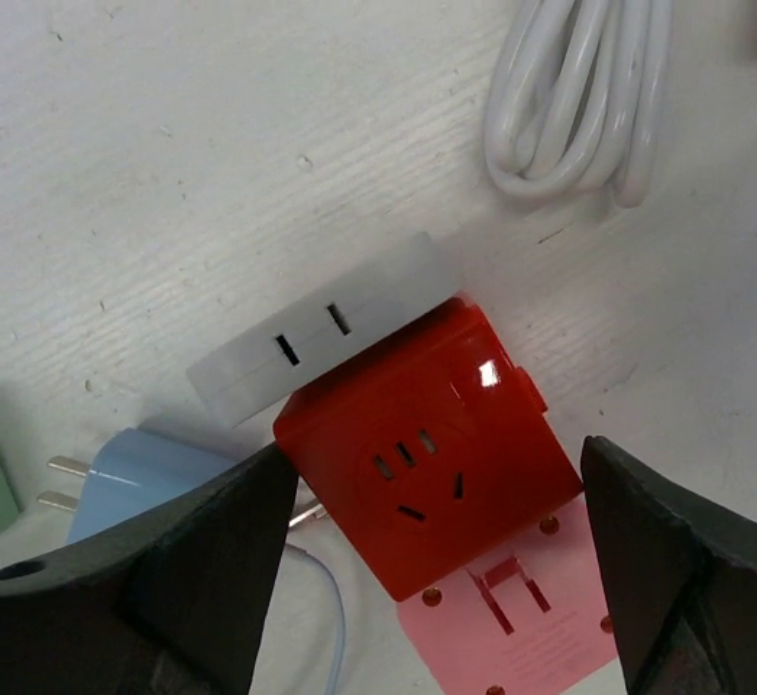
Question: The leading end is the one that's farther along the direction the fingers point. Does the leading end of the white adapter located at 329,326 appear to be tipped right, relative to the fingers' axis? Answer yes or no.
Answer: yes

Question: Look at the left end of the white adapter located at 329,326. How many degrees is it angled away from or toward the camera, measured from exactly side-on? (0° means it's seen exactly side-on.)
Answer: away by 10°

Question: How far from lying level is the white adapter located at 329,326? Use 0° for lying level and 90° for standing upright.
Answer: 1°

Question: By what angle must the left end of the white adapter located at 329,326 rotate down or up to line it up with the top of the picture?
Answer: turn it up by 31°

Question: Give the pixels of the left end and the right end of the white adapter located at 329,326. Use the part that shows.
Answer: 201,403 and 447,256

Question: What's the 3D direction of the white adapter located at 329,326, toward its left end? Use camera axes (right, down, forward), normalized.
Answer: x=-0.85, y=0.51, z=0.12

